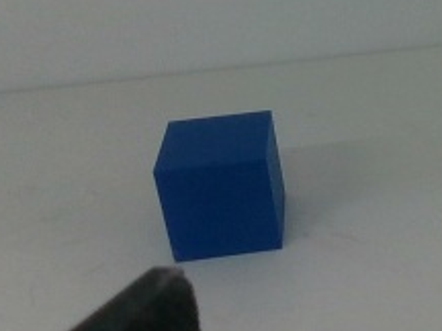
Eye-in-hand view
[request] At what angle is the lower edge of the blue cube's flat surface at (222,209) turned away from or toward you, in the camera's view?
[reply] 33 deg away
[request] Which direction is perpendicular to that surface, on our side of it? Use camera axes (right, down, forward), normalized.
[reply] (-0.03, 0.51, -0.86)
